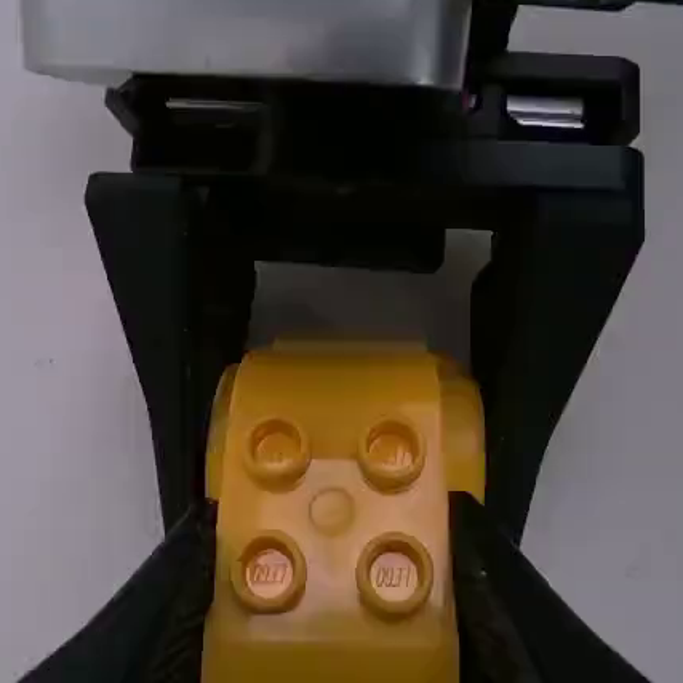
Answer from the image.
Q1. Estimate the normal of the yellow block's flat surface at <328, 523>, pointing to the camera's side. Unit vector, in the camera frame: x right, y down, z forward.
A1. x=-0.04, y=-0.42, z=-0.91

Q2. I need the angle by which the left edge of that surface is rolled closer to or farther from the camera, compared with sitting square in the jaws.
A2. 2° farther

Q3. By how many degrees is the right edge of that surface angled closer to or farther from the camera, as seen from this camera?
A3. 3° closer

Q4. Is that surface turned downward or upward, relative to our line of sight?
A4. Up

